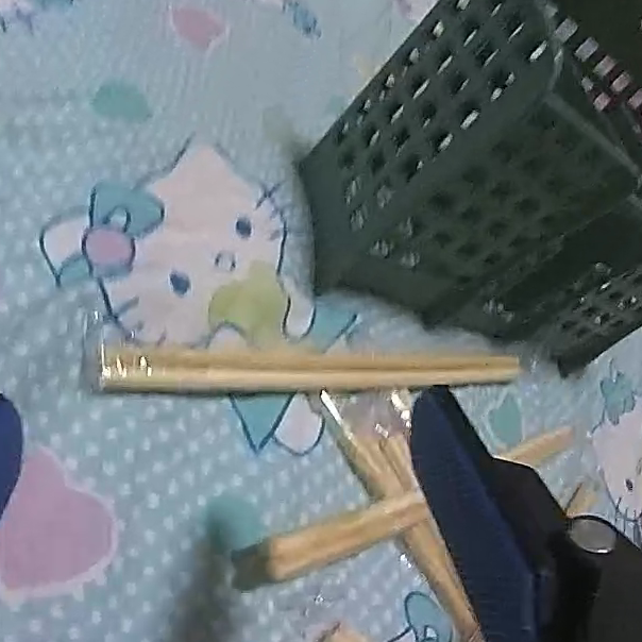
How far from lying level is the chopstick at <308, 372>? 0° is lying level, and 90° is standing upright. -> 1 degree
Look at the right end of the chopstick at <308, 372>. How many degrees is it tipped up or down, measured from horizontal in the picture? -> 0 degrees
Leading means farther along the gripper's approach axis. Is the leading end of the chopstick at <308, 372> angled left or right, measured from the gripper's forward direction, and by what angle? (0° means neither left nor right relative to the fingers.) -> 63 degrees right
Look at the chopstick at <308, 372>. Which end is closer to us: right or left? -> The left end
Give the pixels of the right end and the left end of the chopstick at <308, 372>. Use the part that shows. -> <520, 367> and <95, 367>
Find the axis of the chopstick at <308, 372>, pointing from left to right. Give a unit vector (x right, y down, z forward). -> [0.76, 0.05, 0.65]
